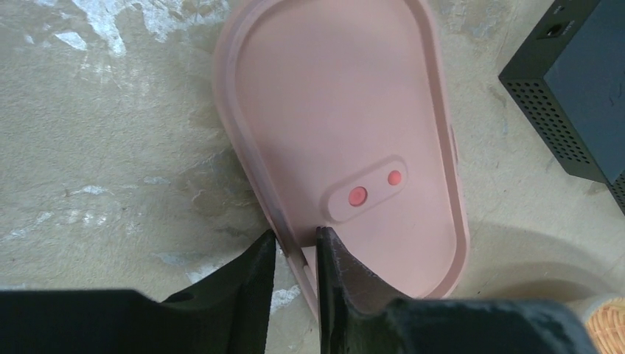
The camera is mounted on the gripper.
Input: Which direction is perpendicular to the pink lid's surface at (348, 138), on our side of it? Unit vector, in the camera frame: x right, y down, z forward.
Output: x=0.35, y=0.25, z=-0.90
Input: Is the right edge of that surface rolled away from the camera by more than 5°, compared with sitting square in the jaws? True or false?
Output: true
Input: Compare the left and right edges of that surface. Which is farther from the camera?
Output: the right edge
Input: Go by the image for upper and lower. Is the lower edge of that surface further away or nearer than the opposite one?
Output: further away
